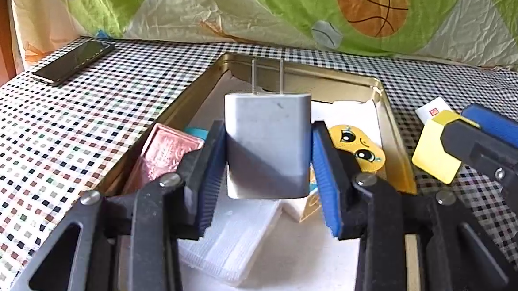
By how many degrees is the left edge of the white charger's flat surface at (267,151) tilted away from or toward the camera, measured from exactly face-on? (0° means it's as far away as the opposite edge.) 2 degrees away
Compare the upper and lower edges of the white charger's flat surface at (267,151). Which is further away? lower
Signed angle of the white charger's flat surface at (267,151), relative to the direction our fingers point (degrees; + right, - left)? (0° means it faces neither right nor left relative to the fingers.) -3
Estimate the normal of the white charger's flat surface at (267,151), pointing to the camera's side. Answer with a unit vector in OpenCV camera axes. x=-0.07, y=0.27, z=-0.96
